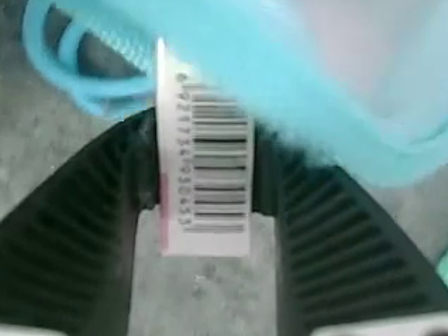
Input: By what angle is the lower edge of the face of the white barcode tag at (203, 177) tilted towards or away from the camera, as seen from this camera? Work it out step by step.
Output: Normal (right, down, forward): (-0.01, 0.42, -0.91)
Result: Away by 25°.
